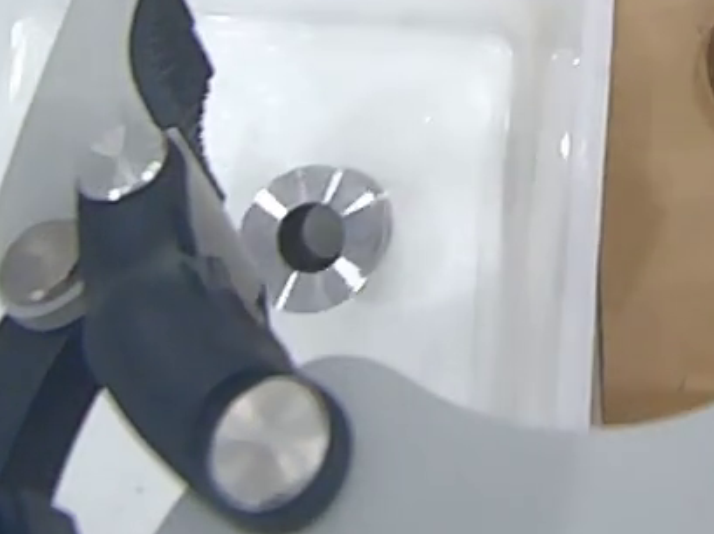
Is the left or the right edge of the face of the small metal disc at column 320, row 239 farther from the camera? the left edge
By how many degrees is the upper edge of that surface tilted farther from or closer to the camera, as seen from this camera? closer to the camera by 4 degrees
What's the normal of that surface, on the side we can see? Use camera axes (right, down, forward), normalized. (-0.17, 0.09, -0.98)
